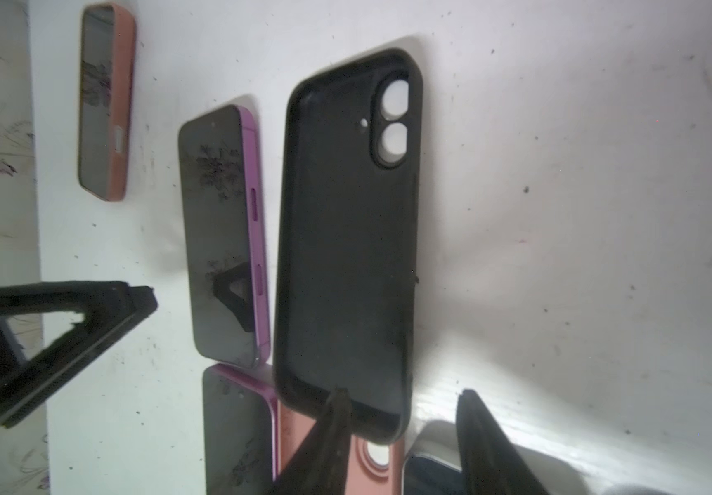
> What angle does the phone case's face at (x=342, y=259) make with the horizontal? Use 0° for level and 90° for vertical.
1°
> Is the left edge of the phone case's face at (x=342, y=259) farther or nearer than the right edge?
farther
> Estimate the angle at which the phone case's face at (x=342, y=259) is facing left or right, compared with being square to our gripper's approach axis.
left by 30°
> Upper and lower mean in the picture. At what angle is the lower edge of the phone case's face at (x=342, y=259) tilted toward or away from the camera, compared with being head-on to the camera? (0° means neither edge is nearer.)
away by 5°
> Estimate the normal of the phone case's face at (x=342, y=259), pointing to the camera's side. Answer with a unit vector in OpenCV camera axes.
[-0.59, 0.03, -0.81]
